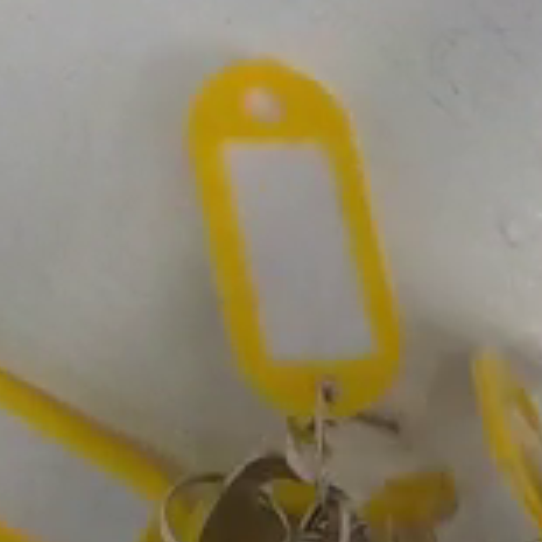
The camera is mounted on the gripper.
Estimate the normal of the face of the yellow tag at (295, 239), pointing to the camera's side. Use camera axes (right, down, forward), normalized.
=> (-0.13, 0.12, -0.98)
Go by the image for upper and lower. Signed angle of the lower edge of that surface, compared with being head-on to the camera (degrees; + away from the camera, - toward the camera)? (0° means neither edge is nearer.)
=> 6
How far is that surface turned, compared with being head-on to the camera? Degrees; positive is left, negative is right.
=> 6
